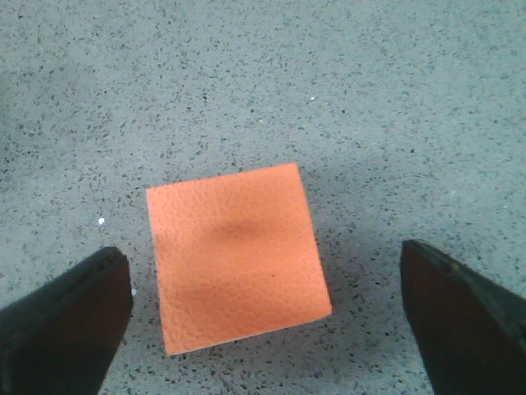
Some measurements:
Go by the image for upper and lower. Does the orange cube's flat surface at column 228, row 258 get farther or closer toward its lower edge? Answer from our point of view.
closer
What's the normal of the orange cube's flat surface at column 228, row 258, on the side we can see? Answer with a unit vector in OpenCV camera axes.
(0.08, -0.31, -0.95)
